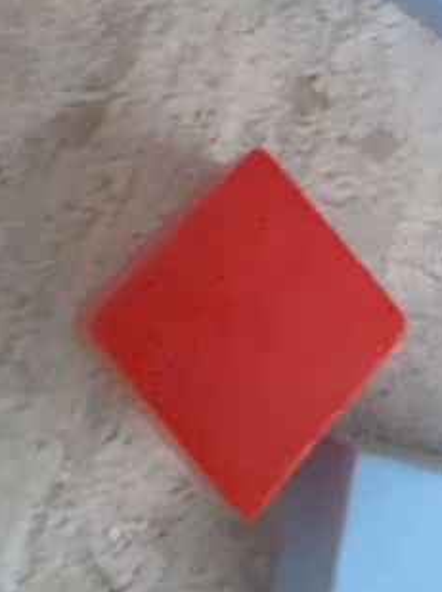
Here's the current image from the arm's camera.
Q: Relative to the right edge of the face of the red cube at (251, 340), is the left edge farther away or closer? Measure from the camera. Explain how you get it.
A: Normal (right, down, forward): [0.17, 0.03, -0.99]
Result: closer
